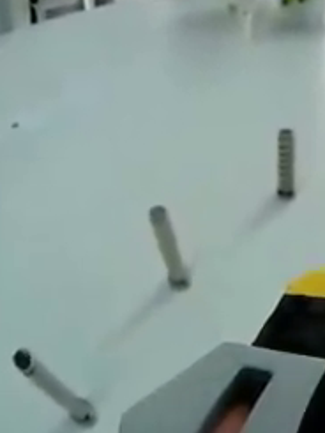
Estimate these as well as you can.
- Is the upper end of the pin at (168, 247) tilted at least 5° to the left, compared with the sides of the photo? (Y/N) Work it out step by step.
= Ends: upper (156, 205); lower (183, 288)
Result: Y
